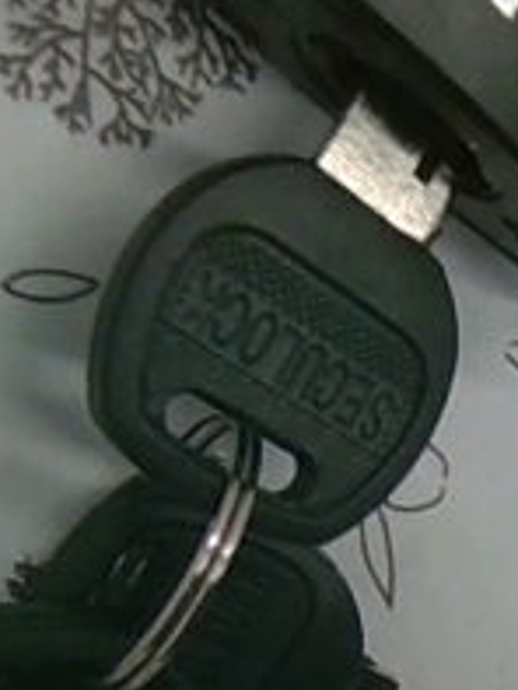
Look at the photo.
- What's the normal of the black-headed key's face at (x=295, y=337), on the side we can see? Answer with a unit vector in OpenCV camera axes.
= [0.31, 0.10, -0.94]
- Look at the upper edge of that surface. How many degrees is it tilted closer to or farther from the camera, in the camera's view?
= 6 degrees closer to the camera.
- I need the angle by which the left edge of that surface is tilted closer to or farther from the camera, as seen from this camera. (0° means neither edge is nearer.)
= 20 degrees closer to the camera.
